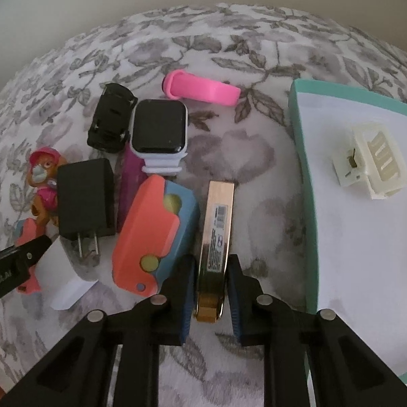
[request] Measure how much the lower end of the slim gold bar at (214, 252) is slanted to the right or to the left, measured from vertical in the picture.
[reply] 7° left
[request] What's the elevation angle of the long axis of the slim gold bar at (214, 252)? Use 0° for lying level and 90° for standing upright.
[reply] 1°
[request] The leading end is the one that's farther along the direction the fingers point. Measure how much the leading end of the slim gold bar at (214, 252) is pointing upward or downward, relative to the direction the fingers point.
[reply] 61° up
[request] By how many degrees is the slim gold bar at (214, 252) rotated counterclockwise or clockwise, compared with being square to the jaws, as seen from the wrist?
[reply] 8° CW
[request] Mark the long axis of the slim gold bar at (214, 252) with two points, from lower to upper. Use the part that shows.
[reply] (205, 322) and (223, 181)
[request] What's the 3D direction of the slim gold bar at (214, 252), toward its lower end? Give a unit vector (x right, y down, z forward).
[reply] (-0.14, 0.96, -0.25)
